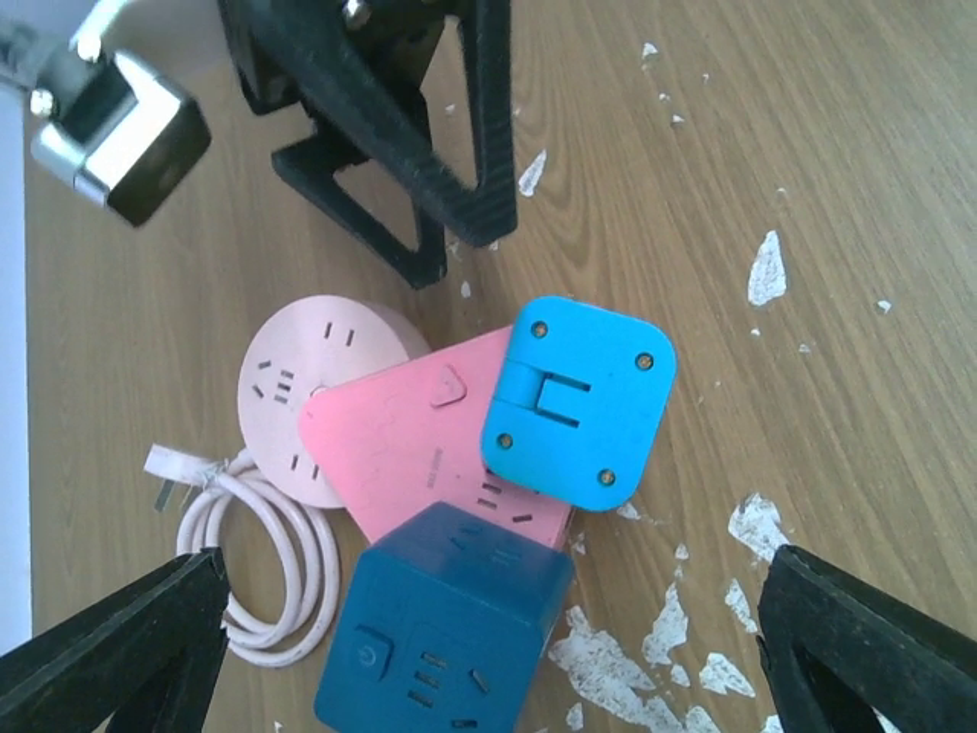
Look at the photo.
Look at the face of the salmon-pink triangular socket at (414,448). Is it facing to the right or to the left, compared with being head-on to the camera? left
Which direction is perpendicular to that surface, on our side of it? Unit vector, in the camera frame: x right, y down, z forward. (-0.28, 0.01, -0.96)
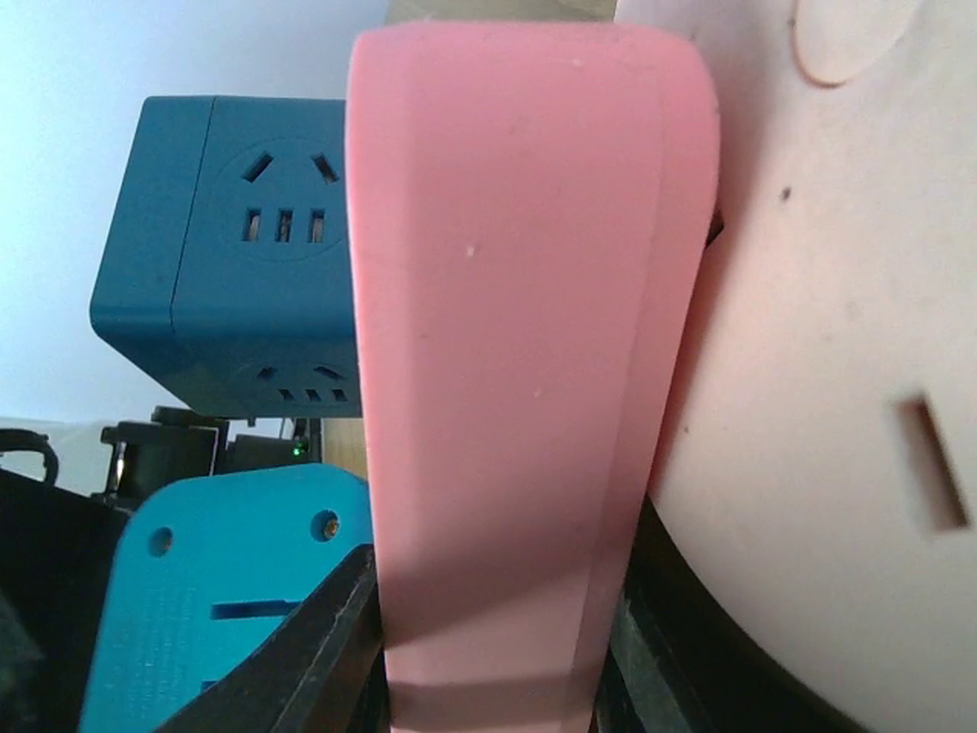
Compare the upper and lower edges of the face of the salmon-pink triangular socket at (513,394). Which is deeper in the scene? lower
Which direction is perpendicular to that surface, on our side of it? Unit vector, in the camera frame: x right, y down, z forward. (-0.01, 0.48, -0.88)
